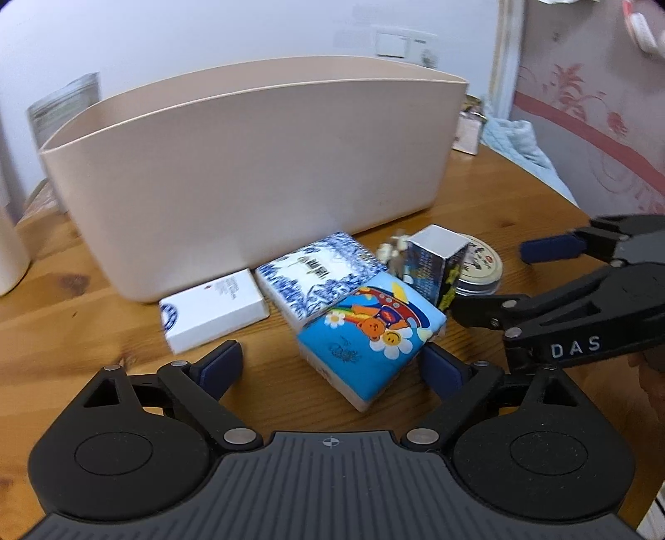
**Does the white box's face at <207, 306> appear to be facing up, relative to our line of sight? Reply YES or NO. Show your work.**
Normal (right, down, forward): [0.00, -0.71, -0.71]
Result: YES

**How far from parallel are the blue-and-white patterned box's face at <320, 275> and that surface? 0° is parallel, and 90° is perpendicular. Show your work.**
Normal (right, down, forward): [0.02, -0.71, -0.71]
Other normal: [0.00, -0.71, -0.71]
Result: 1 degree

